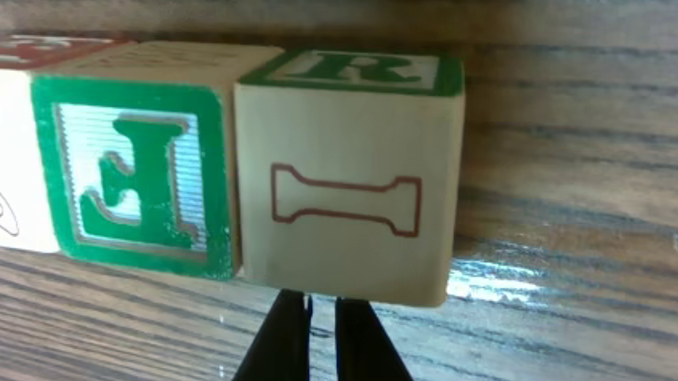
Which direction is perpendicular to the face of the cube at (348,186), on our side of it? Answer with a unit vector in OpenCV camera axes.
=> (-0.15, 0.41, -0.90)
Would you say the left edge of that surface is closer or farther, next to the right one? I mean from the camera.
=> Farther.
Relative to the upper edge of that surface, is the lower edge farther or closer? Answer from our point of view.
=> Farther.
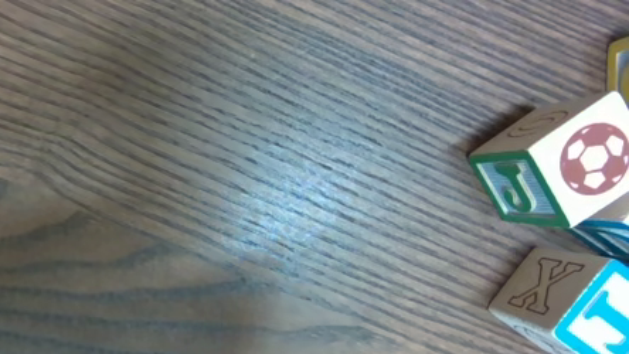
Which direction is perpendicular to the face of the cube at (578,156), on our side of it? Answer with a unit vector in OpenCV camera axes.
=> (0.29, -0.02, -0.96)
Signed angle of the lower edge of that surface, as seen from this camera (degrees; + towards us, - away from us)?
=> 2
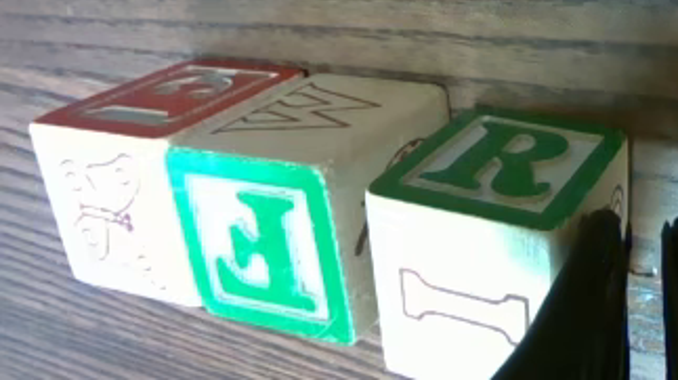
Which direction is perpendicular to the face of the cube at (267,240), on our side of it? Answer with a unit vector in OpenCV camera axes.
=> (-0.62, 0.46, -0.64)
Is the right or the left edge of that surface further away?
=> The left edge.
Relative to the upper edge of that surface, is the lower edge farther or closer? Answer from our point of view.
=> Farther.
